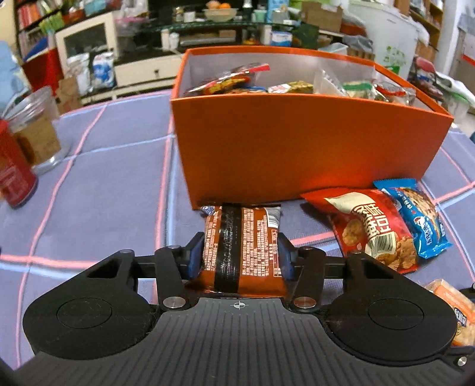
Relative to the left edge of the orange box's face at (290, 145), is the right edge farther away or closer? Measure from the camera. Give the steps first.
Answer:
Normal (right, down, forward): (0.14, 0.74, -0.65)
Result: farther away
